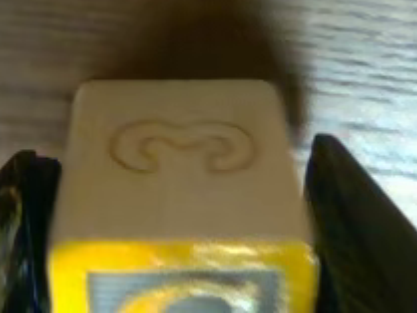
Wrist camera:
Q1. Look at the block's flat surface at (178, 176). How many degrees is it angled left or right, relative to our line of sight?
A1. Right by 1 degree.

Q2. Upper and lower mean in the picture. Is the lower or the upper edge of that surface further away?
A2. Upper.

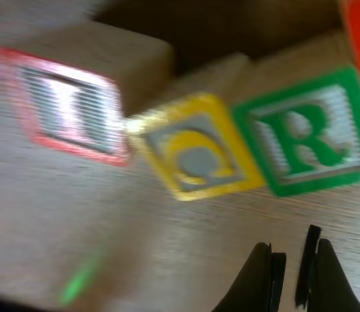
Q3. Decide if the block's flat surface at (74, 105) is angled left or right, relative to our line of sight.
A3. Left.

